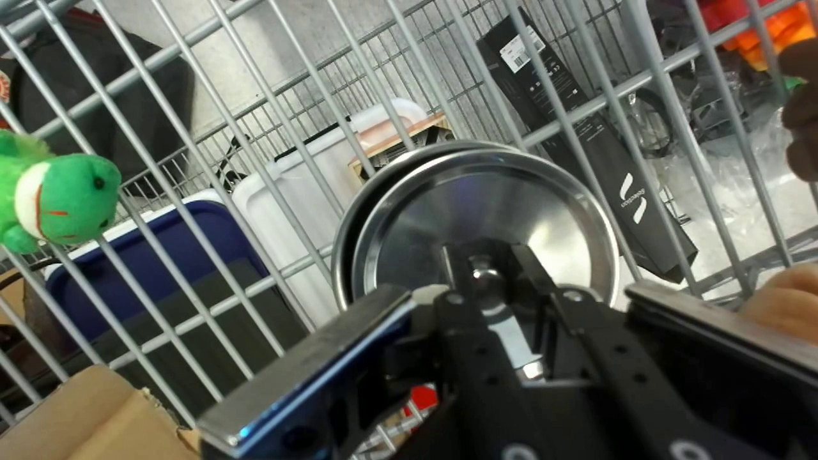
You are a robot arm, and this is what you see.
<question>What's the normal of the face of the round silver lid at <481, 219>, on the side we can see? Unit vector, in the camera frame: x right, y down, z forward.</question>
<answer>x=-0.02, y=0.20, z=-0.98</answer>
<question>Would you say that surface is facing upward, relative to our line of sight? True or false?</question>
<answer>false</answer>
